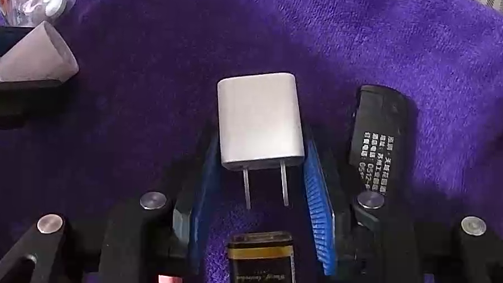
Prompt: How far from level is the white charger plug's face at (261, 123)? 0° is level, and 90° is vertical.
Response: 2 deg

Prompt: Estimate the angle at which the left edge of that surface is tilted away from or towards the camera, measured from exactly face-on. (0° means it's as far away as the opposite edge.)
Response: away from the camera by 4 deg

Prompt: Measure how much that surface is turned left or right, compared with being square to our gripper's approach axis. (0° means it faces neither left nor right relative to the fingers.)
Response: left by 5 deg

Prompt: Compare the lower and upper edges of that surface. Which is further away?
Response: the upper edge

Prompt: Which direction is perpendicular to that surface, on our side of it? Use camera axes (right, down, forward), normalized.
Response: [-0.09, -0.22, -0.97]

